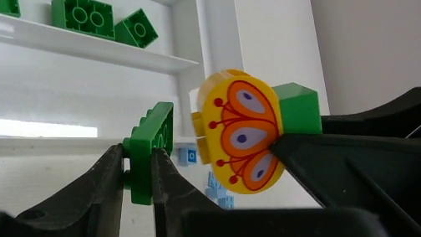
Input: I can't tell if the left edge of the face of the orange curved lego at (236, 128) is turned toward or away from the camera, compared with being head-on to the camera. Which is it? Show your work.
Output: Normal (right, down, forward): [0.13, 0.19, -0.97]
Result: toward the camera
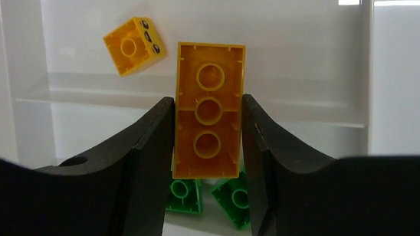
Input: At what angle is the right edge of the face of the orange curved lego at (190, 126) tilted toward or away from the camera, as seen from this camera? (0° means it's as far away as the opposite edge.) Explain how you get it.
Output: Normal (right, down, forward): [0.14, 0.11, -0.98]
Result: 5° away from the camera
